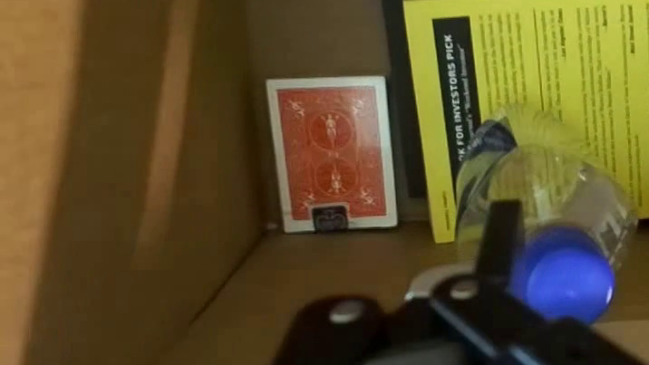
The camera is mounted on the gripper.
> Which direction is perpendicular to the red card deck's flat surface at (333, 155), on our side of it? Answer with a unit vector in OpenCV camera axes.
(-0.22, 0.25, -0.94)
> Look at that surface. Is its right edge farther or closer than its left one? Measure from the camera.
closer
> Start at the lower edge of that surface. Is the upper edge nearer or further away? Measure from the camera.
nearer
